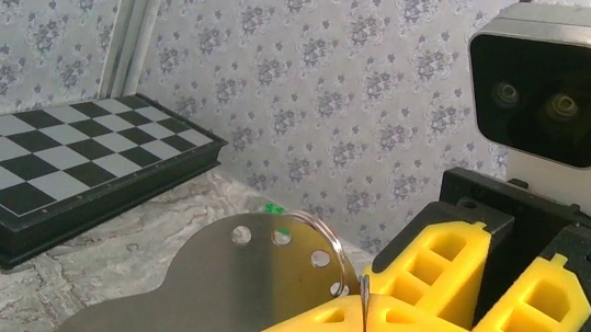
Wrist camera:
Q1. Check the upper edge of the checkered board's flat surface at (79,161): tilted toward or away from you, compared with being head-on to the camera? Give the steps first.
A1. Normal (right, down, forward): (0.37, -0.84, -0.41)
Result: away from me

